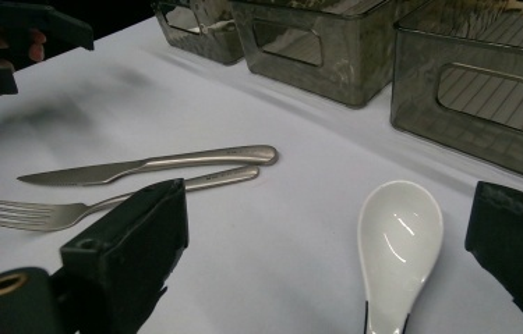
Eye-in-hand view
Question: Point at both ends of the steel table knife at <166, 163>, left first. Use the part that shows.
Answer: <19, 182> and <276, 149>

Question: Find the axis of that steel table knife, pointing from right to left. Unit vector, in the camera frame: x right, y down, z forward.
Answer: (-0.97, 0.12, 0.23)

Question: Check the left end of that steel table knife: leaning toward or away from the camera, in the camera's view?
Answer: away

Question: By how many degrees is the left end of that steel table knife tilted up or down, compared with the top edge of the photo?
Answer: down by 7°

